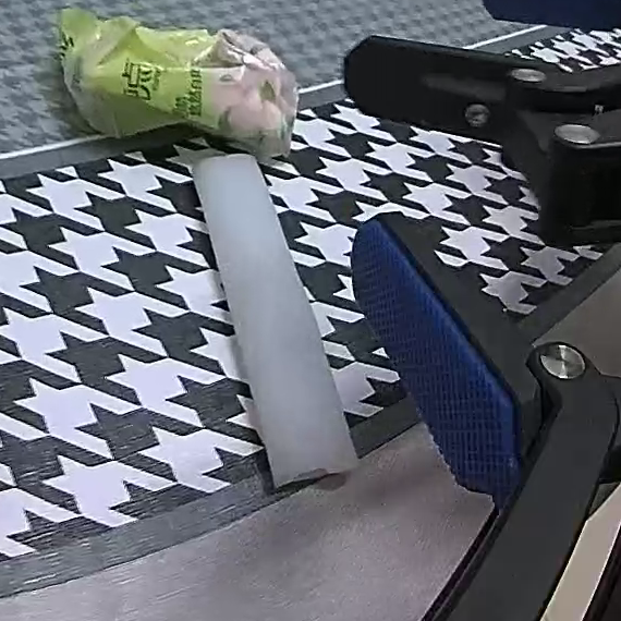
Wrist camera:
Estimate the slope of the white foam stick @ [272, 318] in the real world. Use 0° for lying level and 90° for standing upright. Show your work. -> Ends: upper [222, 154]; lower [317, 482]
Axis, lower to upper (right, down, forward): (-0.30, -0.83, 0.47)
Up: (0.31, -0.52, -0.79)
Result: 2 deg
